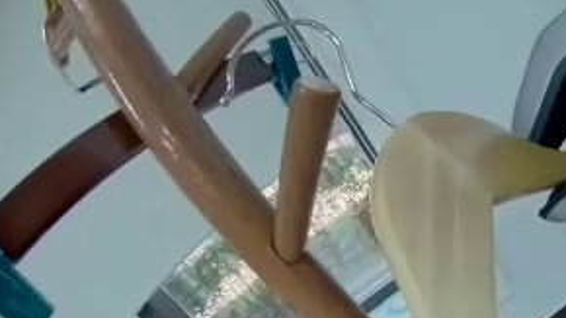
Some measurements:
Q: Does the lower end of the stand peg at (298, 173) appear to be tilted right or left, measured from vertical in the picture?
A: Left
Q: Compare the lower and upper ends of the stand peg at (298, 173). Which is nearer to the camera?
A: The upper end
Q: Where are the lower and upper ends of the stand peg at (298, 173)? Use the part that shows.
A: (286, 264) and (319, 80)
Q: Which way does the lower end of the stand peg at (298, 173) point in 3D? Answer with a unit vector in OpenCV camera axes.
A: x=-0.12, y=0.84, z=0.53
